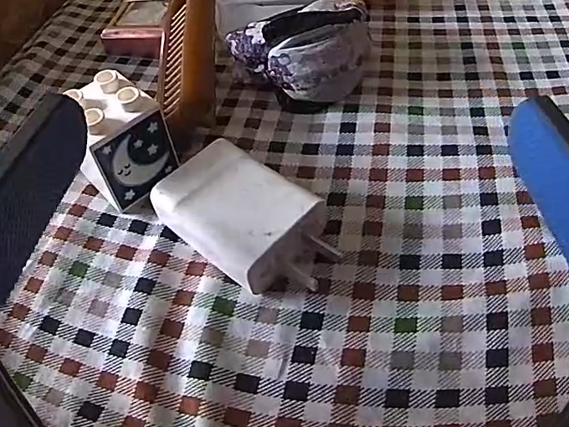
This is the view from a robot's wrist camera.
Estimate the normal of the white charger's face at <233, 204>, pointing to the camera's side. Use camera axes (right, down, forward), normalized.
x=-0.07, y=-0.57, z=-0.82
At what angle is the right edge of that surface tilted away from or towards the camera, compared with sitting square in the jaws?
3° towards the camera
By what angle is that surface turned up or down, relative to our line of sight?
37° up
